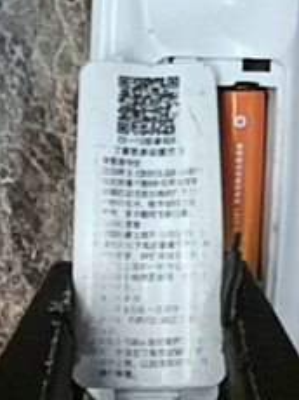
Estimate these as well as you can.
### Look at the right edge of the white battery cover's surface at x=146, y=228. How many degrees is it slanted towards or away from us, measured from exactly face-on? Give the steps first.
Normal (right, down, forward): x=0.05, y=-0.17, z=-0.98
Result: 3° away

